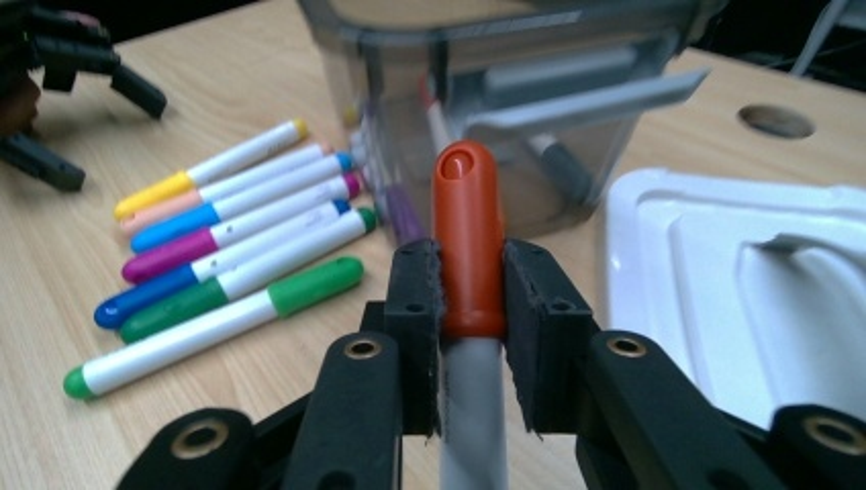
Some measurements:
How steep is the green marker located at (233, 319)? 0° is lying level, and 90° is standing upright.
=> 0 degrees
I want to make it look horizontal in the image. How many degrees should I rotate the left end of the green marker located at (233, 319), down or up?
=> turn it 23 degrees up
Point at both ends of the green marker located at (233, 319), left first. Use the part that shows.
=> (65, 391) and (362, 265)
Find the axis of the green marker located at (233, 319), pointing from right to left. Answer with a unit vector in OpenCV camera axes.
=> (-0.88, 0.38, -0.30)
